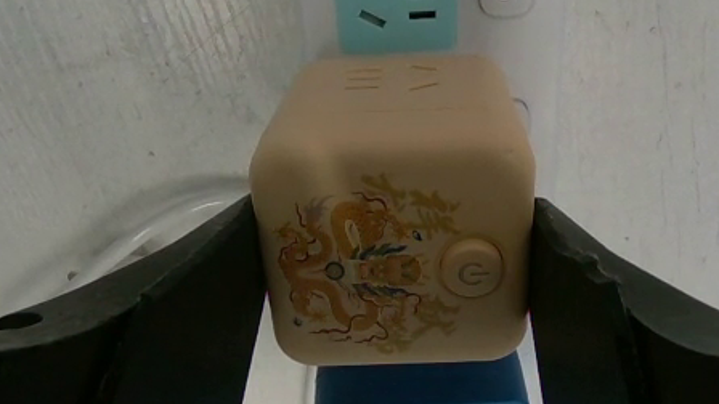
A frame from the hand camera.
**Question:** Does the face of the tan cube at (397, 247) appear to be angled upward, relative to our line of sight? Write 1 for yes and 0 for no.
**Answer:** 0

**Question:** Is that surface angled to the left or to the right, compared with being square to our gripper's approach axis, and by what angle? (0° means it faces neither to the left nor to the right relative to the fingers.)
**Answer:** to the right by 4°

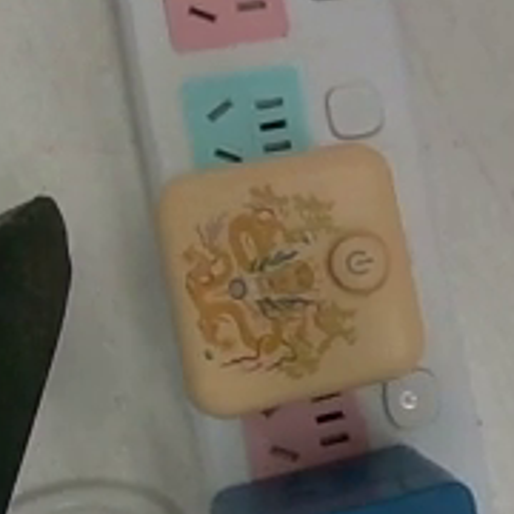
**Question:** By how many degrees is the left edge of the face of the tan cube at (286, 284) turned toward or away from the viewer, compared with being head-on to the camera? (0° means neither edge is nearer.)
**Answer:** toward the viewer by 4°

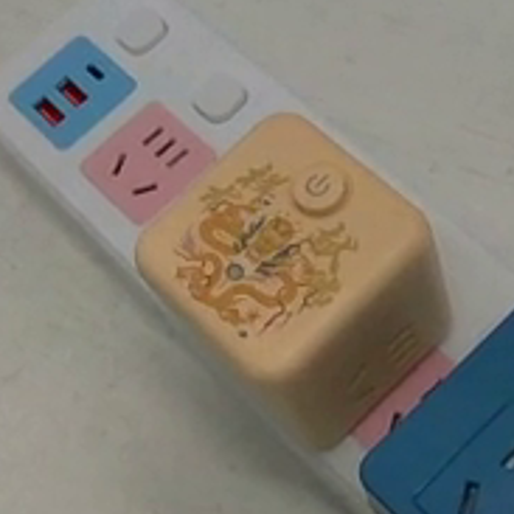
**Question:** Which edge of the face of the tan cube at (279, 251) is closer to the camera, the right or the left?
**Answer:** the right edge

